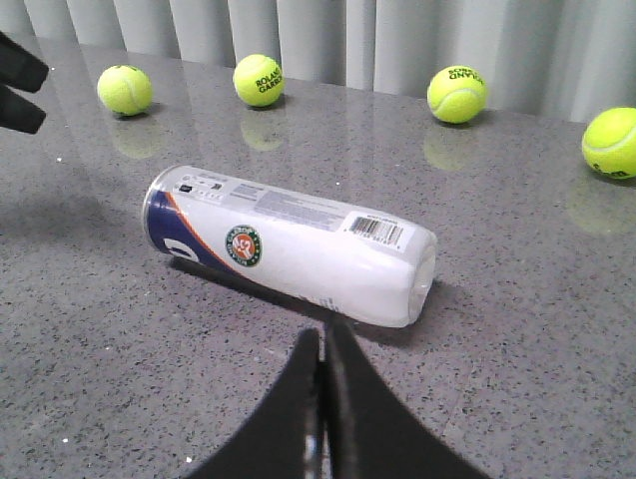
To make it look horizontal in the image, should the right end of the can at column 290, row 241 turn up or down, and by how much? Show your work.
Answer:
Ends: right column 430, row 287; left column 145, row 194
Result: turn it up by 18 deg
